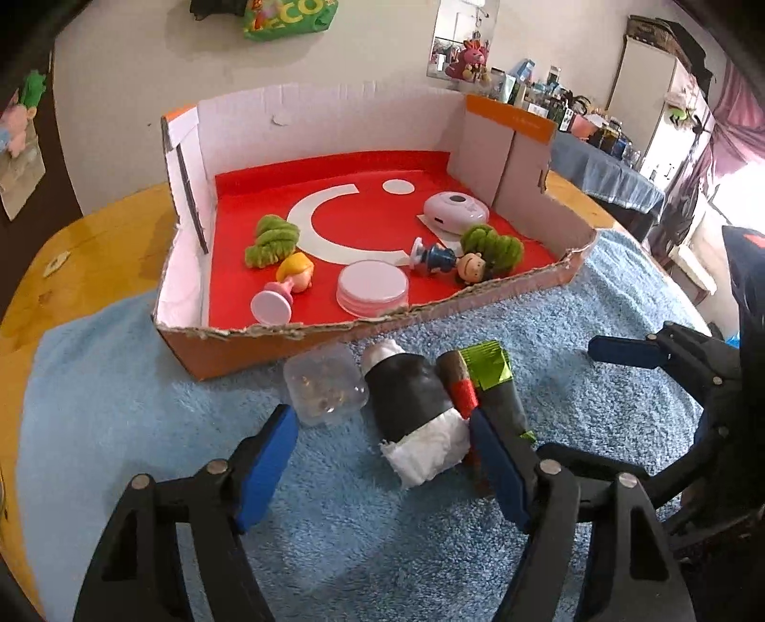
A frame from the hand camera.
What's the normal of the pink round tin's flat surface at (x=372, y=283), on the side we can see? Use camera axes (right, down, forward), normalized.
[0.11, -0.71, -0.69]
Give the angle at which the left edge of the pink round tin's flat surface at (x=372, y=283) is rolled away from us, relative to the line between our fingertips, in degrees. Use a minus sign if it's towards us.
-6
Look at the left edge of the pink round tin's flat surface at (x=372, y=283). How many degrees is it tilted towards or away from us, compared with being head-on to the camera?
8 degrees towards us.
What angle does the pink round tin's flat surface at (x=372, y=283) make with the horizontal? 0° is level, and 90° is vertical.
5 degrees.
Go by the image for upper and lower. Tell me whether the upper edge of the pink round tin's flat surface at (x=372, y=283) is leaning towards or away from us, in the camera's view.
Away from us.
